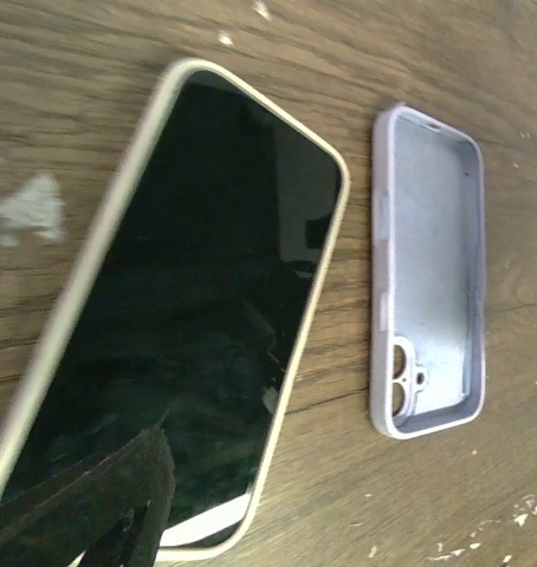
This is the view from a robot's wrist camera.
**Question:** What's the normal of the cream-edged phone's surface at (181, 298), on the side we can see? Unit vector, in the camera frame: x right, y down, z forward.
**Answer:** x=0.50, y=-0.04, z=-0.86

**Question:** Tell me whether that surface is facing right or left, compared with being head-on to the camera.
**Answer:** right

